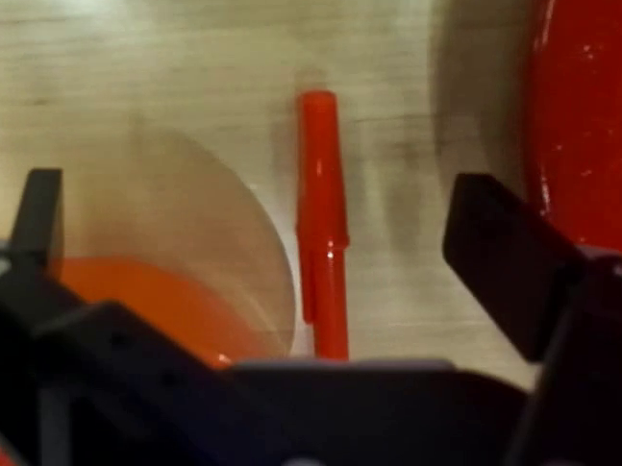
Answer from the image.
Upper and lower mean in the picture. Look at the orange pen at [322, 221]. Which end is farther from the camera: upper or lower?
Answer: Lower
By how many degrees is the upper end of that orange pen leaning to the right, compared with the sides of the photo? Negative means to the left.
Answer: -2
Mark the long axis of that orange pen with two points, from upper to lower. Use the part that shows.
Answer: [318, 91] and [327, 358]
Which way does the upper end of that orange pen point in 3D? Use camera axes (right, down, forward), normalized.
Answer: (-0.02, -0.89, -0.46)
